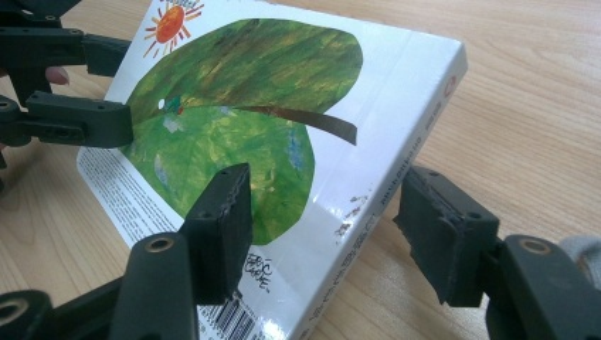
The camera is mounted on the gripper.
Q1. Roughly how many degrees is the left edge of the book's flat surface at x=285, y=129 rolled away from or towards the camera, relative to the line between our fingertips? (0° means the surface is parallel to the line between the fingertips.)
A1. 27 deg away

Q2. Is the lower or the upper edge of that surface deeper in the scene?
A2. upper

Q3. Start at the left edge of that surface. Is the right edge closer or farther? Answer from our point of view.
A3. closer

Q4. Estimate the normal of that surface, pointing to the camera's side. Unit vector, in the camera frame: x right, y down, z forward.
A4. x=-0.45, y=-0.25, z=-0.86

